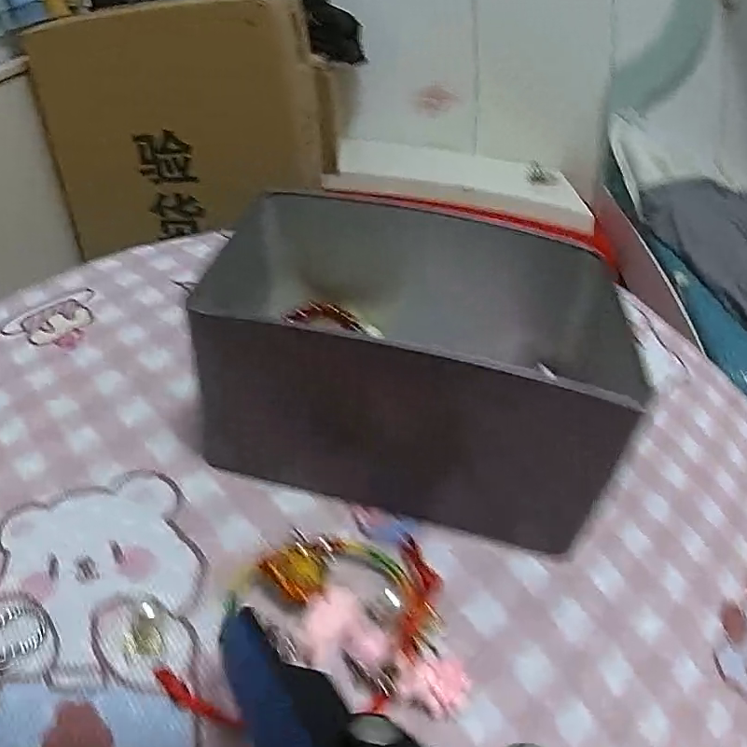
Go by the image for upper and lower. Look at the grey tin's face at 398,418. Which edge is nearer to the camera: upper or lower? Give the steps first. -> Normal (right, down, forward): (-0.16, 0.61, -0.78)
Result: the upper edge
